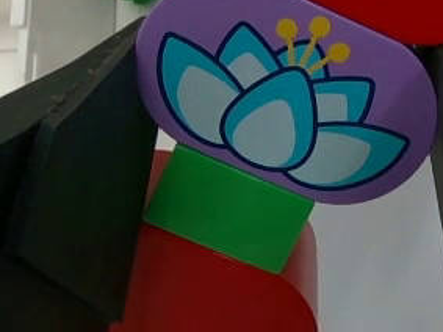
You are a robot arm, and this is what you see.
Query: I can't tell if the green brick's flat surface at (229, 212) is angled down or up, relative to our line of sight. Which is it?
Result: down
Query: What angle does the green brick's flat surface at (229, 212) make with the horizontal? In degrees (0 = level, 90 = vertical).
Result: 25 deg
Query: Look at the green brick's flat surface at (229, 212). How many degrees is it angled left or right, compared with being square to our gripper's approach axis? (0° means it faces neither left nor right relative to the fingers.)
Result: 1 deg left
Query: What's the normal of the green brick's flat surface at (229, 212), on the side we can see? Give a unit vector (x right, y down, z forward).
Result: [-0.15, 0.47, -0.87]
